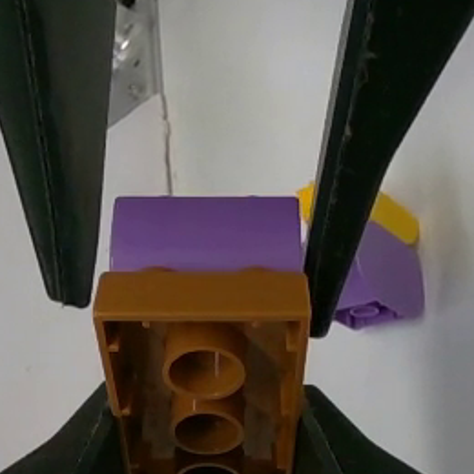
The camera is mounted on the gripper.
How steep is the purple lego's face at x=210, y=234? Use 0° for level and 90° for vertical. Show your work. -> Normal (right, down, forward): x=-0.01, y=-0.52, z=-0.85
Up: x=-0.62, y=-0.35, z=-0.70
Result: 39°
